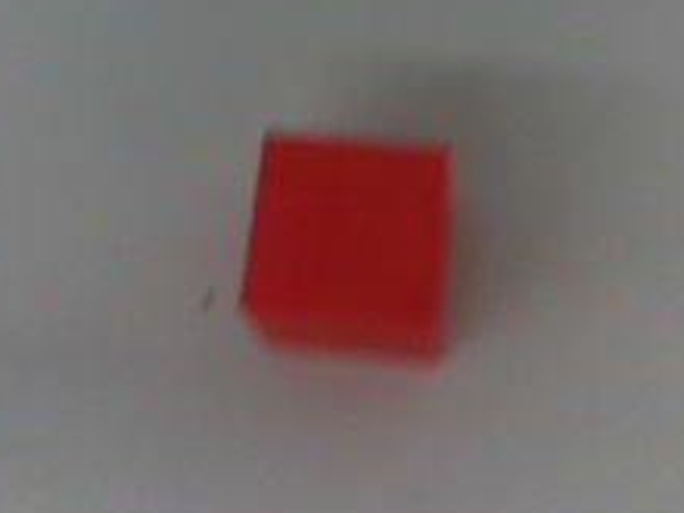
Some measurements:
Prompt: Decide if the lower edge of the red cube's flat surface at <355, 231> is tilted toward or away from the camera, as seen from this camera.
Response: Toward

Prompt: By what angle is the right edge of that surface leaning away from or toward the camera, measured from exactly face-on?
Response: 3 deg toward

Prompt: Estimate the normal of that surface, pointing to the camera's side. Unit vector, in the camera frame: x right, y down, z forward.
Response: [-0.05, -0.29, -0.96]

